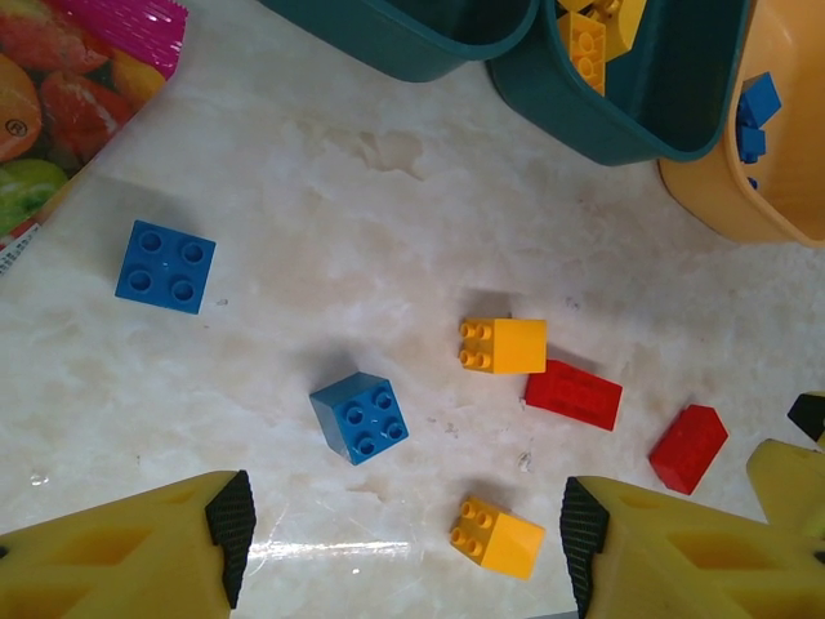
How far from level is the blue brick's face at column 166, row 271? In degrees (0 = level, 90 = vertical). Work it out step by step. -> Normal (right, down, forward): (0.50, 0.02, -0.86)
Up: (0.46, -0.01, -0.89)
Result: 3 degrees
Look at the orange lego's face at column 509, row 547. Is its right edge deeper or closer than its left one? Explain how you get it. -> Normal (right, down, forward): (0.45, -0.02, -0.89)
Result: deeper
